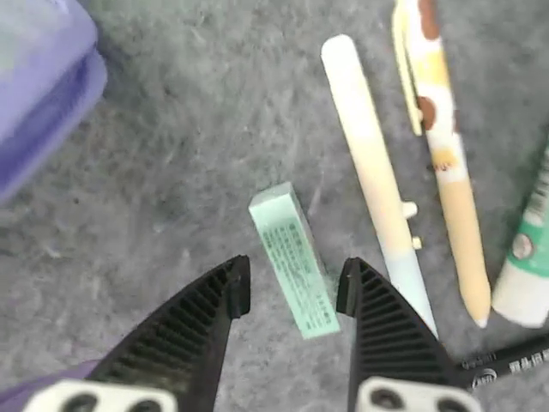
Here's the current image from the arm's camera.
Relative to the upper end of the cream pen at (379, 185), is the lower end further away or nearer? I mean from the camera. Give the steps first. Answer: Ends: lower (425, 337); upper (334, 36)
Axis, upper to lower (right, down, forward): [0.35, 0.91, 0.24]
Result: further away
